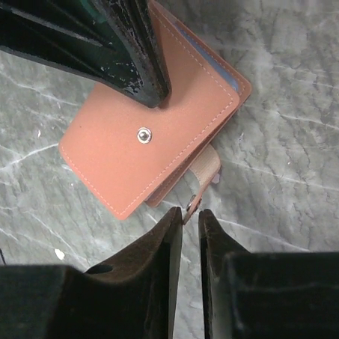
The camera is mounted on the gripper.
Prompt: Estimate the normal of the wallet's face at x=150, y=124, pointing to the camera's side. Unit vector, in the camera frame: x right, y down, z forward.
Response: x=-0.38, y=0.20, z=-0.90

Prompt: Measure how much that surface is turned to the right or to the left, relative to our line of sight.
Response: 26° left

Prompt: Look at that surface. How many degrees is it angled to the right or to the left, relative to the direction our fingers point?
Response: 20° left

